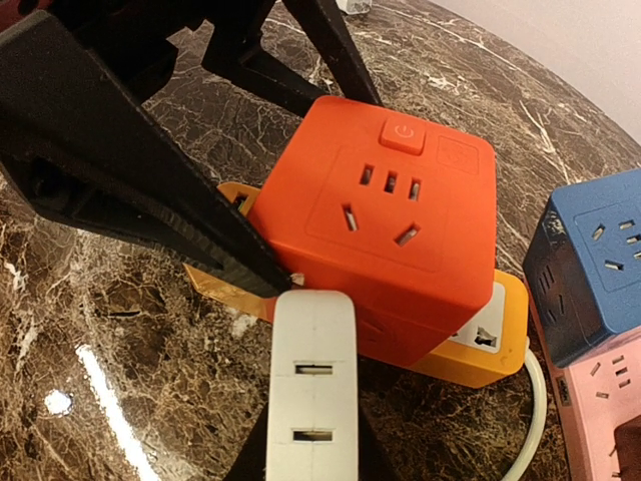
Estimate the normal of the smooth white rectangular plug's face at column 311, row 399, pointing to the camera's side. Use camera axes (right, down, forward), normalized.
x=0.00, y=-0.53, z=-0.85
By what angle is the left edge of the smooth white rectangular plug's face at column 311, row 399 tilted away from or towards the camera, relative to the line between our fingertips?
1° away
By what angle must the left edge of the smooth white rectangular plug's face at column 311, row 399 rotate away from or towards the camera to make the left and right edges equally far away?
Turn it 1° towards the camera
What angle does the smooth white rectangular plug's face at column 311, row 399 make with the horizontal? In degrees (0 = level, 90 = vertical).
5°
